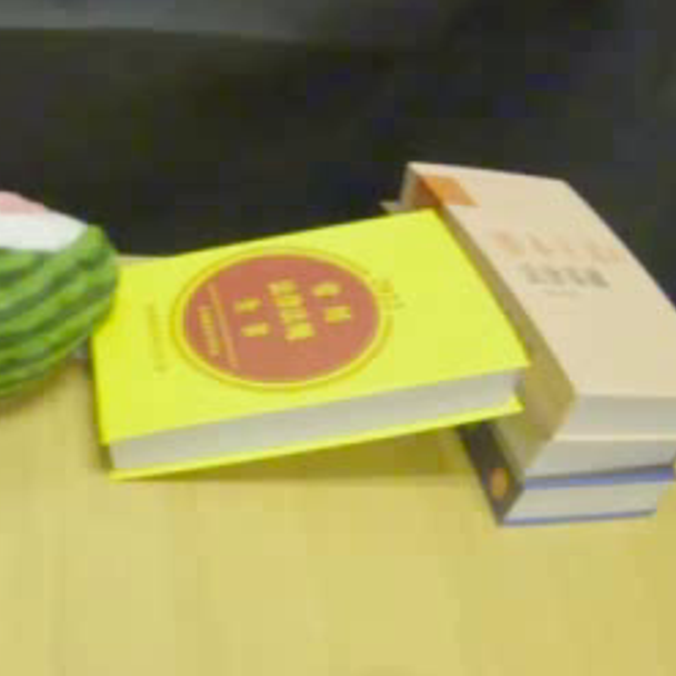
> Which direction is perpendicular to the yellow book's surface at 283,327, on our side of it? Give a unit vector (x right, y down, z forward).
[-0.03, -0.72, -0.70]
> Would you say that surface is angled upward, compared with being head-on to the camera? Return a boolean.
true
